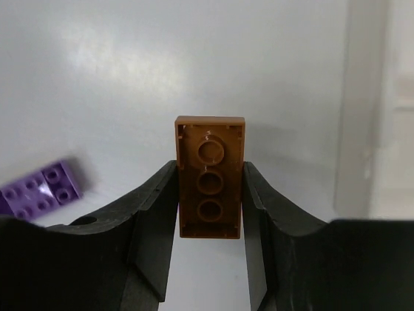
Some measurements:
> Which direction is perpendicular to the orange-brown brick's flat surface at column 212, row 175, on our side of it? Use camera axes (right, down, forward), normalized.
x=0.01, y=0.40, z=-0.92
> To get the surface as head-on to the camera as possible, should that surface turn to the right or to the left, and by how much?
turn it left by 2 deg
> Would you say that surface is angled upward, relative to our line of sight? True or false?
false
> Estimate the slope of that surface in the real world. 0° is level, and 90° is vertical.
11 deg
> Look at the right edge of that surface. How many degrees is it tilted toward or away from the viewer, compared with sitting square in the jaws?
away by 4 deg
